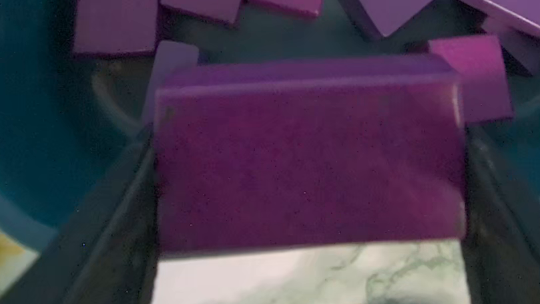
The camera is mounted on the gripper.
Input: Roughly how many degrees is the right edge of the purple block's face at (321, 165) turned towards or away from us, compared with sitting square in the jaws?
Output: 2° away from us.
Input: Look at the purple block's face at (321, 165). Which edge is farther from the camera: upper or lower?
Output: The lower edge.
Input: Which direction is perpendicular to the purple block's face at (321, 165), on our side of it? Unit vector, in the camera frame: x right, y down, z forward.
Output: x=-0.04, y=0.38, z=-0.92
